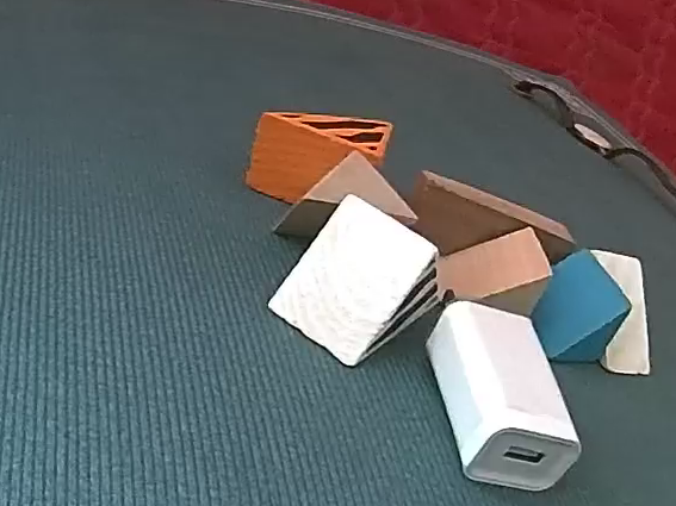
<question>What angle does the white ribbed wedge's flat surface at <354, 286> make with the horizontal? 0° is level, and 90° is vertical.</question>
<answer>45 deg.</answer>
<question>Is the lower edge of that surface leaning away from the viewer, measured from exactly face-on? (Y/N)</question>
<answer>N</answer>
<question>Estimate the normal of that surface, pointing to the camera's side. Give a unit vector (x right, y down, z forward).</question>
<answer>x=-0.13, y=-0.38, z=-0.92</answer>
